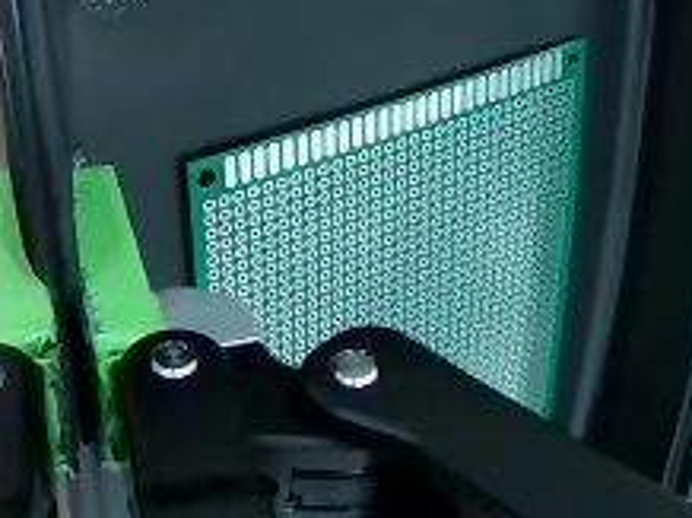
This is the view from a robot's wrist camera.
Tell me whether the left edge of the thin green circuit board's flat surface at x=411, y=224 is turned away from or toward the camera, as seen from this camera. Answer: Toward.
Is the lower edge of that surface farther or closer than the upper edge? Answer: Farther.
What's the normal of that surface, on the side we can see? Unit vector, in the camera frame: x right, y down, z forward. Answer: (0.50, 0.46, -0.73)
